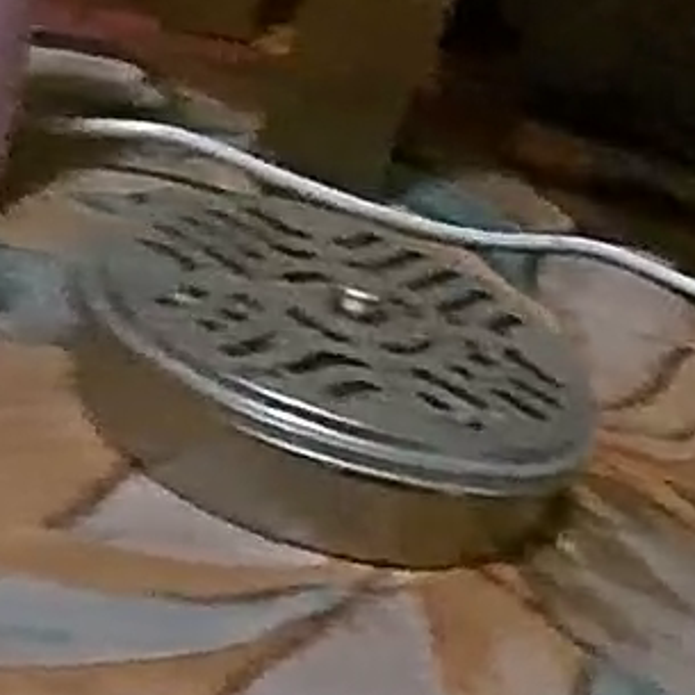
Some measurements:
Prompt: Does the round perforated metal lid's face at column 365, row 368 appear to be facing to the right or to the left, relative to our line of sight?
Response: right

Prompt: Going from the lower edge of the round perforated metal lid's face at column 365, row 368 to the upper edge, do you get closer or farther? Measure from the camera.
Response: farther

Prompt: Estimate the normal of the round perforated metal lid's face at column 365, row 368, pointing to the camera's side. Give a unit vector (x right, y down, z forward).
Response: [0.33, -0.83, -0.45]

